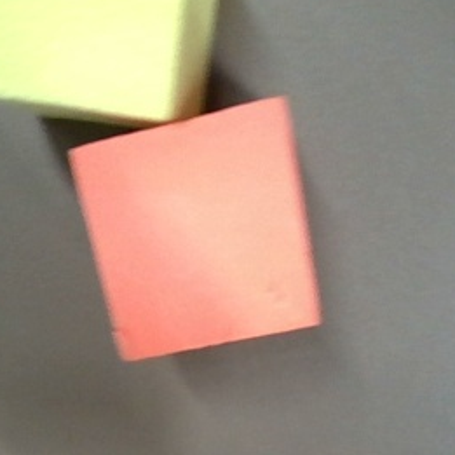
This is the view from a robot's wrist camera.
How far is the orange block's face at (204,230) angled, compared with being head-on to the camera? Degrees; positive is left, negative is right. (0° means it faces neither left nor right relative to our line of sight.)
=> 7
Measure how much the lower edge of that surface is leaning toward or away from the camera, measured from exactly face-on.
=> 4 deg away.
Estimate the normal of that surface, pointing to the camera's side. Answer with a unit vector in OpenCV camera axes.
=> [-0.09, 0.06, -0.99]
